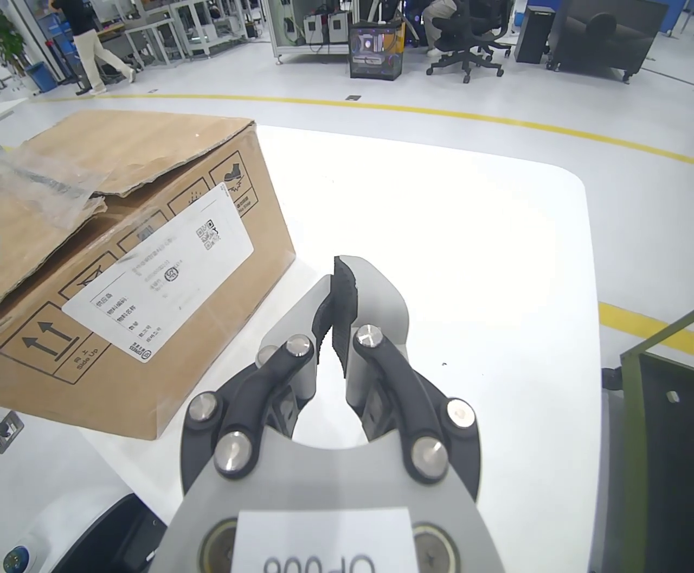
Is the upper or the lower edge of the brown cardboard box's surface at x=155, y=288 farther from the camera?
the lower edge

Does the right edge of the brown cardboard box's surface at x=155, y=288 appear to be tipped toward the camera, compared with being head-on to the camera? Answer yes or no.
no

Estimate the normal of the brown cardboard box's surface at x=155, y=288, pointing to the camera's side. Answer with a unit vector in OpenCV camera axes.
(0.88, 0.34, -0.32)

